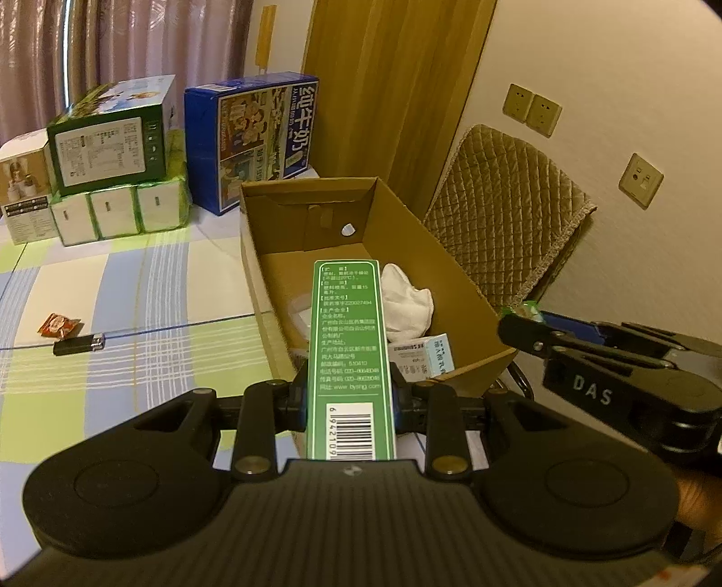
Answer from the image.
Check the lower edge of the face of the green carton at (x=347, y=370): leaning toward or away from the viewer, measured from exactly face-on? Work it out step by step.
Normal (right, down, forward): x=0.01, y=-0.64, z=-0.77
Result: toward

